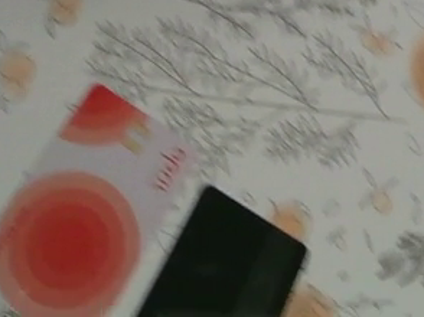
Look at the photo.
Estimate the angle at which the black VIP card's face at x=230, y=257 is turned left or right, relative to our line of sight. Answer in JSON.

{"direction": "right", "degrees": 19}

